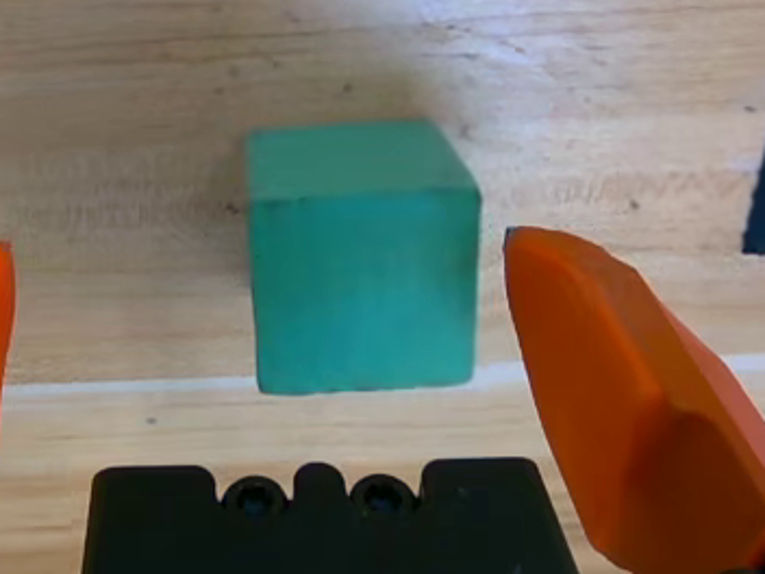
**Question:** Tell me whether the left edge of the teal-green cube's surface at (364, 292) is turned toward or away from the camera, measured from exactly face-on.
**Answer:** Toward

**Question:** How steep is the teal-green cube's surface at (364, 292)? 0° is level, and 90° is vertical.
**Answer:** 2°

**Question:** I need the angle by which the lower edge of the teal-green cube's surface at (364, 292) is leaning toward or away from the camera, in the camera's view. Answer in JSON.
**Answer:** {"direction": "away", "degrees": 26}

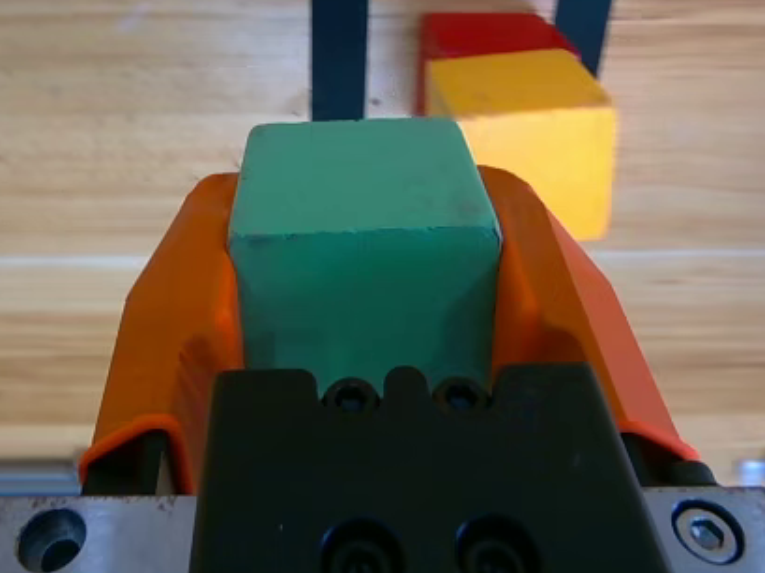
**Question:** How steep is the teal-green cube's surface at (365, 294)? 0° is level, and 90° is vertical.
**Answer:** 2°

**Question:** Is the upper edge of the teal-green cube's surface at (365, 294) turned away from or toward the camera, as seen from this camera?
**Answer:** Toward

